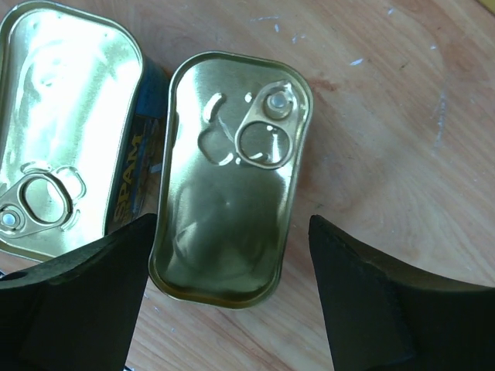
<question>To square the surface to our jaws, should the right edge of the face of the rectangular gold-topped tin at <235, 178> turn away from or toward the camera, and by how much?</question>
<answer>Turn it away from the camera by 2°.</answer>
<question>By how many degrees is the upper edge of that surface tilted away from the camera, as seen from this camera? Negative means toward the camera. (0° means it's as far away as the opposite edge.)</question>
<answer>-8</answer>
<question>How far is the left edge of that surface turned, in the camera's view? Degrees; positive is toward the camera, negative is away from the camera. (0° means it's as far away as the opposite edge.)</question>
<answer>-4</answer>
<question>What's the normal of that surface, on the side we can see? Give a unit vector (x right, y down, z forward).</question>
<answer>x=-0.03, y=0.16, z=-0.99</answer>
